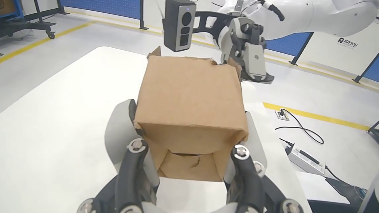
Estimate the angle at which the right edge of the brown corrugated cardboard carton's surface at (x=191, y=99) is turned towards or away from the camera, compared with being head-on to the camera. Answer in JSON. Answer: {"direction": "away", "degrees": 4}
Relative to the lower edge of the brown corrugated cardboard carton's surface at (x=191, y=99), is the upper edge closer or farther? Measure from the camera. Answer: farther
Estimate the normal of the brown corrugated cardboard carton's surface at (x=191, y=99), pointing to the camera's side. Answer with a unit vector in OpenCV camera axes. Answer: x=0.04, y=-0.61, z=-0.79
